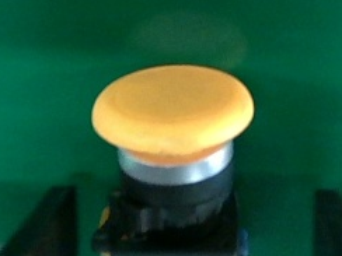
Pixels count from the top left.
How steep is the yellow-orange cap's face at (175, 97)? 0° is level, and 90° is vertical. 82°
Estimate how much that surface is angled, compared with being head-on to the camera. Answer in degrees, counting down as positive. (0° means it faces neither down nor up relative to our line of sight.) -60
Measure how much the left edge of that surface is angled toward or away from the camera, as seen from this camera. away by 3°
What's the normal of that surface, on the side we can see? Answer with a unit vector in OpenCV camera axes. x=-0.03, y=-0.84, z=-0.54
